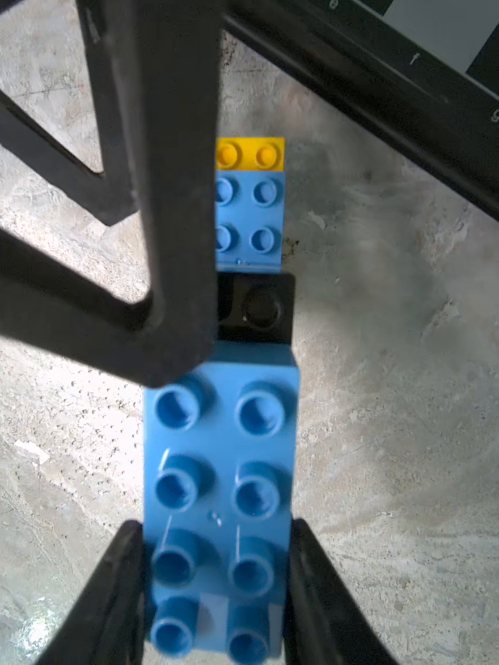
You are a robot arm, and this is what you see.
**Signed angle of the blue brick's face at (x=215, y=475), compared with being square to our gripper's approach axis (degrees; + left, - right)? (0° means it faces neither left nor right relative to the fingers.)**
2

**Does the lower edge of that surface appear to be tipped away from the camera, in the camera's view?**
yes

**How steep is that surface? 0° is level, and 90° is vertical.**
3°

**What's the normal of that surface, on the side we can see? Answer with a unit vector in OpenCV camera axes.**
x=0.07, y=0.11, z=-0.99

